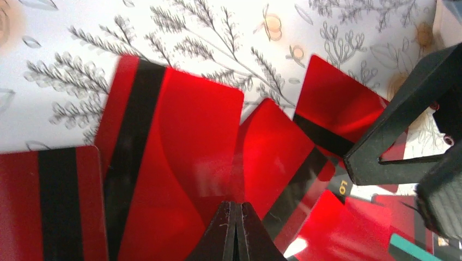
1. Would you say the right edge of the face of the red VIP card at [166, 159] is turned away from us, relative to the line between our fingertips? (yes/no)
Yes.
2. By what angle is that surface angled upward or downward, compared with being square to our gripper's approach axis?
31° up.
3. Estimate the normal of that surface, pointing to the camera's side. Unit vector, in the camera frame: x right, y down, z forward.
x=0.33, y=-0.11, z=-0.94
